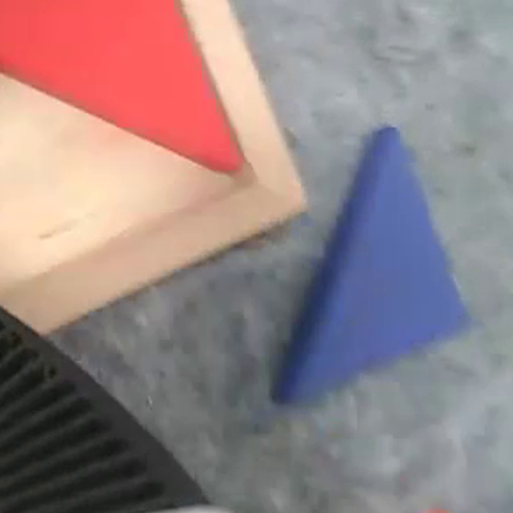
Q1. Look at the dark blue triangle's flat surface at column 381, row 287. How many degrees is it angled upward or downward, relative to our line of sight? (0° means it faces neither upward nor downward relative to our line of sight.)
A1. 0°

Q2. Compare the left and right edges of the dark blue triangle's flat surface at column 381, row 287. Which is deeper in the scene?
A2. The right edge

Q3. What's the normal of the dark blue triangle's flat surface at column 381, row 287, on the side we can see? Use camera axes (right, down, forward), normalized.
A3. [0.50, -0.02, -0.87]

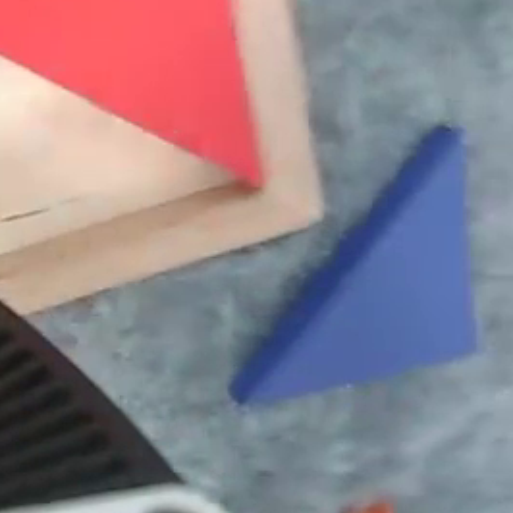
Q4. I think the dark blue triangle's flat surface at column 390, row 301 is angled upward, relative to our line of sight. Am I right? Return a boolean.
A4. False

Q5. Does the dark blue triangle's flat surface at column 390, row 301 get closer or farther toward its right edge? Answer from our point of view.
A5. Farther

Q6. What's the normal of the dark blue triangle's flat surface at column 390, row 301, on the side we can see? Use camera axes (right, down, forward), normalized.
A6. [0.38, 0.40, -0.83]

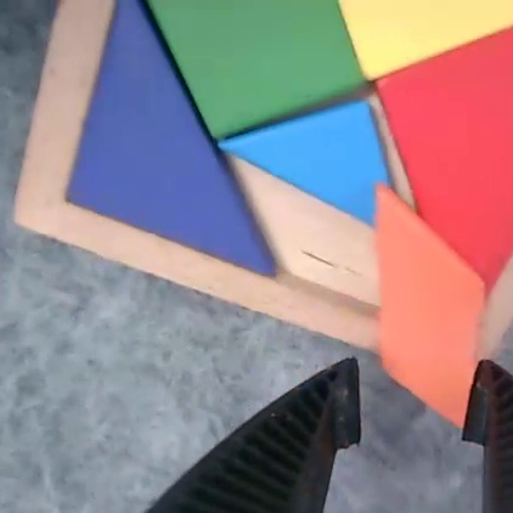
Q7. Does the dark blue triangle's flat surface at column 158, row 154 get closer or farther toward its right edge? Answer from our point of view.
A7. Closer

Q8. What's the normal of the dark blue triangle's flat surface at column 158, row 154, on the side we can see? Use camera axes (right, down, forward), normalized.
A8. [-0.12, 0.33, -0.93]

